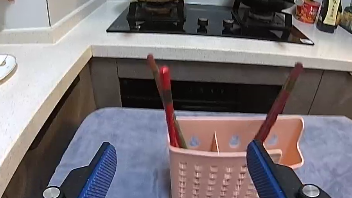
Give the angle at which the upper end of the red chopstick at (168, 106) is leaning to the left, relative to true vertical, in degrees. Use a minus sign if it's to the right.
5

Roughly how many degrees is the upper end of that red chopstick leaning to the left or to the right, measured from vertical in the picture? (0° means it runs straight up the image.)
left by 7 deg

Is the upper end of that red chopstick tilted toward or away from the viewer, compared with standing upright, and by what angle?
toward by 6 deg

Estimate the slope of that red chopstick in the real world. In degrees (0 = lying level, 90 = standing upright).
82 deg

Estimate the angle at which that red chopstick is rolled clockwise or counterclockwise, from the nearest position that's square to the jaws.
CCW by 5 deg

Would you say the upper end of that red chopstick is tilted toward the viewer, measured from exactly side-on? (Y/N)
Y

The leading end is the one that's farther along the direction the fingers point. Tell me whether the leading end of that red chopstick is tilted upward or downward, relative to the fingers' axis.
down

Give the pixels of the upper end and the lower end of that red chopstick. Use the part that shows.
(163, 65) and (173, 147)

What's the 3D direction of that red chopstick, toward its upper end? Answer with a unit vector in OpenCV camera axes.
(-0.07, -0.74, -0.67)

